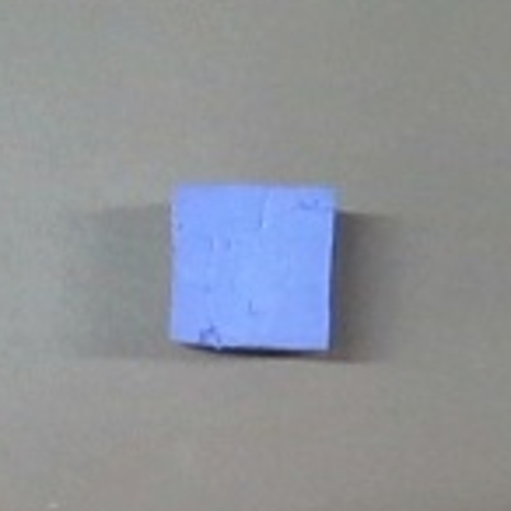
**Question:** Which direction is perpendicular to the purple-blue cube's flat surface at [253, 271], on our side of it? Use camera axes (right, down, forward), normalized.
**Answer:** (0.01, -0.06, -1.00)

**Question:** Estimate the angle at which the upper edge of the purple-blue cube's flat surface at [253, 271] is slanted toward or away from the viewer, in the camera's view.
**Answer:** Away from the viewer by 3°.

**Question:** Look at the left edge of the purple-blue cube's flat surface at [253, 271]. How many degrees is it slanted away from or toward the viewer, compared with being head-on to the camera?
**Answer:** 0°.

